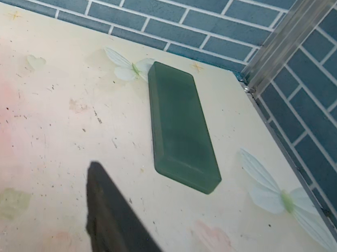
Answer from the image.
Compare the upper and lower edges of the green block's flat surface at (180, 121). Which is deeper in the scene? Upper.
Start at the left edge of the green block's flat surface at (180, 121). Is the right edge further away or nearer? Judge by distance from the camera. Further away.
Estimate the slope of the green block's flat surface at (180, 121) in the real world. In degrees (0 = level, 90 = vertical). 5 deg.
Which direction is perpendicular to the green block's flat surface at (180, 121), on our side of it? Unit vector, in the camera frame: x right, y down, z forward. x=0.38, y=-0.66, z=-0.65
